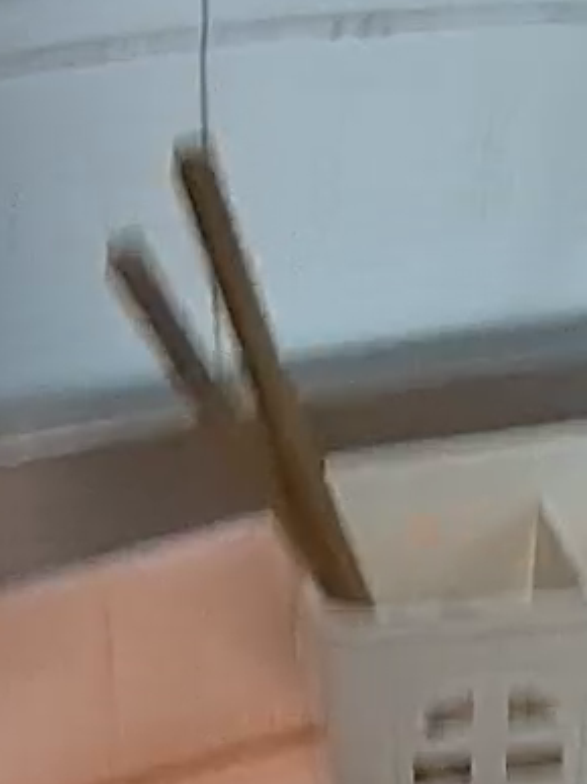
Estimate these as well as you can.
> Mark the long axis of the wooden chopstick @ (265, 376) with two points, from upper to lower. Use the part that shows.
(190, 141) and (349, 610)
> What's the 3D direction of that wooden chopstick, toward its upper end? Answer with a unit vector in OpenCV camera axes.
[-0.27, -0.80, -0.53]
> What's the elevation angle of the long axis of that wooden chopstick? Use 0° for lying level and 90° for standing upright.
77°
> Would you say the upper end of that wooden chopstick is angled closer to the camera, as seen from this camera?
Yep
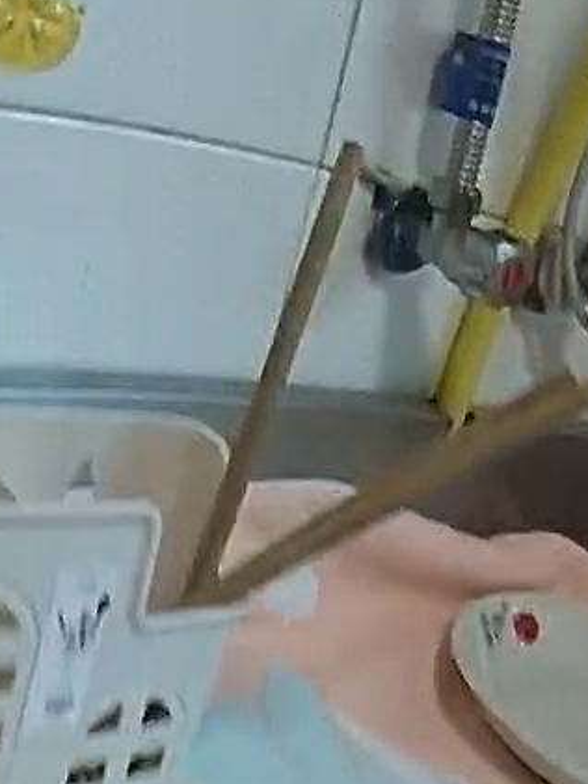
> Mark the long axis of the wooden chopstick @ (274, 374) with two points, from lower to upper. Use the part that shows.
(187, 607) and (355, 142)
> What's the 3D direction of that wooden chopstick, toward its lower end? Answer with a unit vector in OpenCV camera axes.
[-0.35, 0.93, -0.02]
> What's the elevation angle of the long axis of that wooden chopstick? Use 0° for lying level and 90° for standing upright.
75°
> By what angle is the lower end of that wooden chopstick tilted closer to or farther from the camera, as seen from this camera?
Closer by 1°
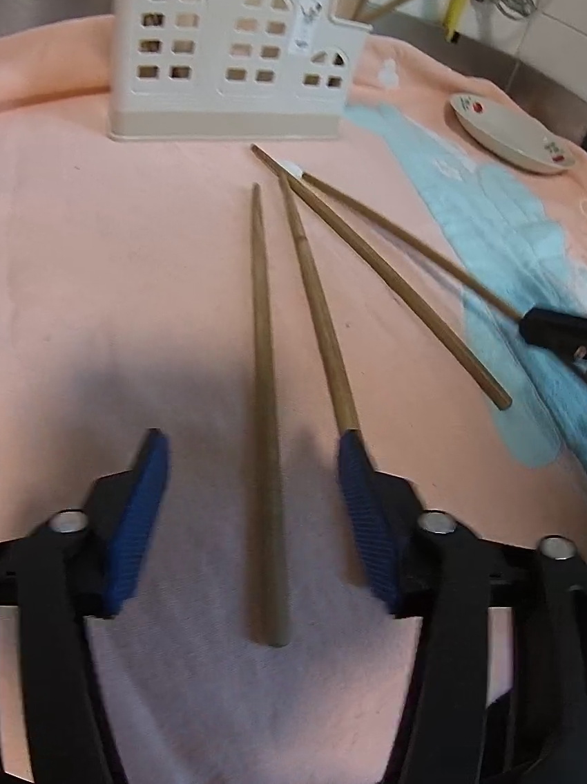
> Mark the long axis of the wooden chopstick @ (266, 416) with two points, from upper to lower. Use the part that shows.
(255, 183) and (276, 647)
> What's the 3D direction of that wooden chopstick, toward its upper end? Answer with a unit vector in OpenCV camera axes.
[-0.08, -0.86, 0.50]
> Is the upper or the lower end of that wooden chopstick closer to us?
Lower
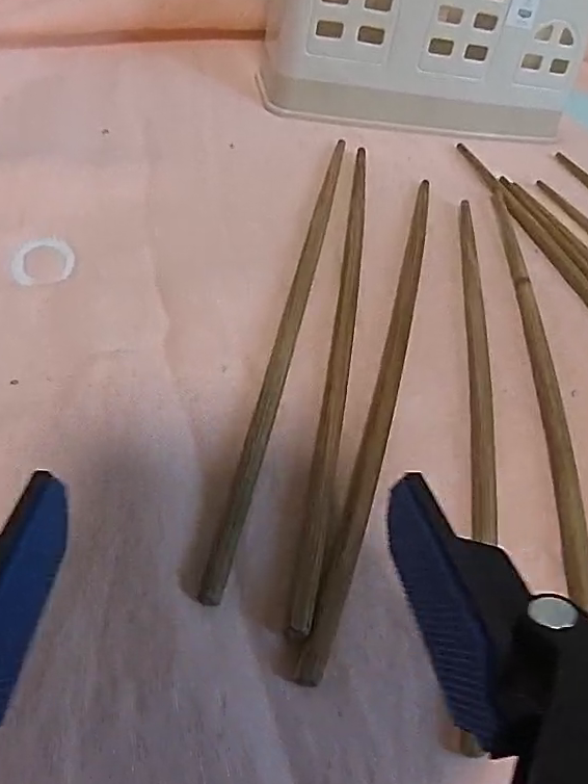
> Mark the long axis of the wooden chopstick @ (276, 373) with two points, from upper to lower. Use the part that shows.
(340, 140) and (207, 604)
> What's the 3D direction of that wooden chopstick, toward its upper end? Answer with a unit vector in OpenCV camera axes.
[0.20, -0.76, 0.62]
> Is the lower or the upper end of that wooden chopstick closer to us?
Lower
